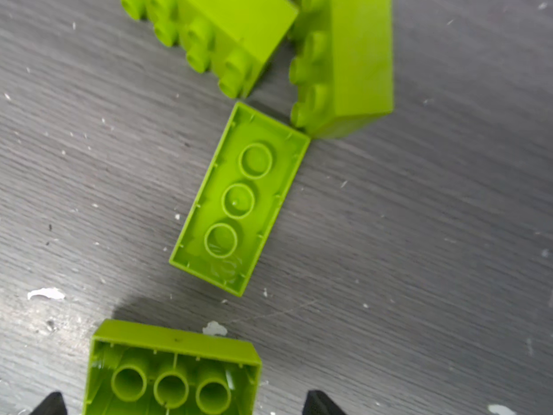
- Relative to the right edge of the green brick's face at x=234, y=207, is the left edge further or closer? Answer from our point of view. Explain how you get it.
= Normal (right, down, forward): x=0.33, y=-0.02, z=-0.94
Result: closer
